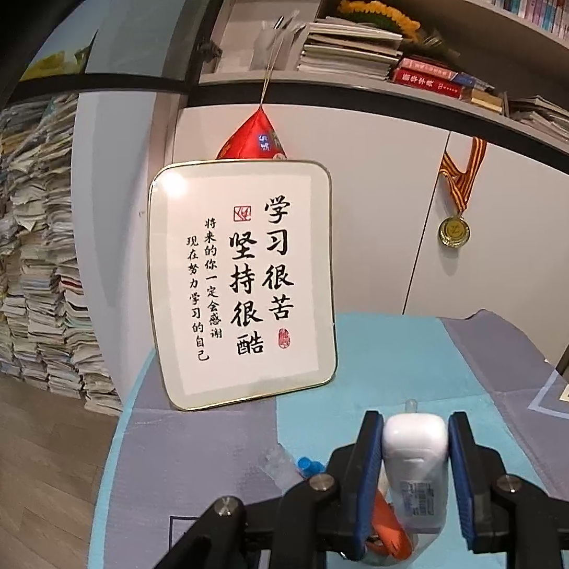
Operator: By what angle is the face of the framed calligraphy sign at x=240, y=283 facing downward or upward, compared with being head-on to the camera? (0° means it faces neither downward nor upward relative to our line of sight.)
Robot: down by 1°
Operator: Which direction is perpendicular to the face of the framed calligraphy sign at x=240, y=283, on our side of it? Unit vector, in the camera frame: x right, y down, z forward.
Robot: x=0.20, y=0.02, z=-0.98
